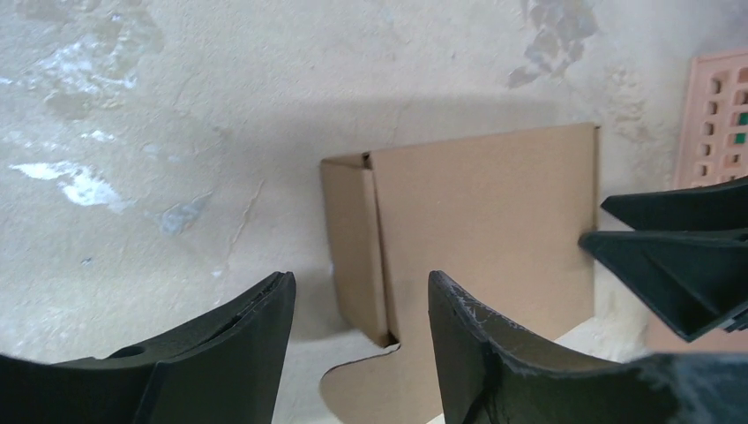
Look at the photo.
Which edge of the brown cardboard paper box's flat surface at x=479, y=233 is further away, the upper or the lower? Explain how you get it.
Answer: Normal (right, down, forward): x=0.50, y=0.09, z=-0.86
Result: Lower
